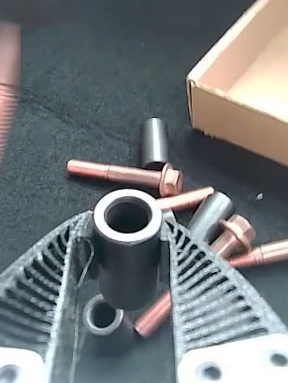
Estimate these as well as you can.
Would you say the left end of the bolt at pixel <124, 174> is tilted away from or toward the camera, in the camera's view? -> Away.
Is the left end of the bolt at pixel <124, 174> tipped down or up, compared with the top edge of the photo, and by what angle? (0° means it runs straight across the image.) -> 8° up.
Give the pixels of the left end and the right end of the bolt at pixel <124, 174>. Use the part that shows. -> <67, 166> and <182, 182>
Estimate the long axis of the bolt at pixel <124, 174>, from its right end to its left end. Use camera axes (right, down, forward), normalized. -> (-0.92, -0.14, 0.36)
